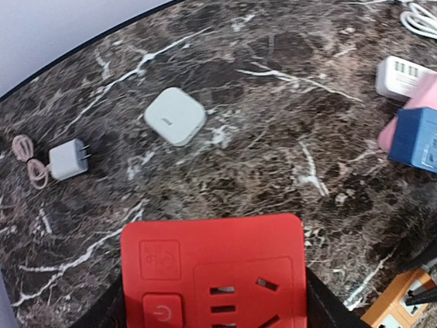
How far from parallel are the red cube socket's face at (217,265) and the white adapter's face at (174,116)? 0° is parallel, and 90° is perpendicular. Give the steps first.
Normal (right, down, forward): (0.03, -0.19, -0.98)
Other normal: (-0.09, -0.19, -0.98)
Result: 7°

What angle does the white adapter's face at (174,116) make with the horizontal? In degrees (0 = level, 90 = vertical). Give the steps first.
Normal (right, down, forward): (-0.09, -0.19, -0.98)
Up: (-0.09, -0.23, -0.97)
Result: 2°

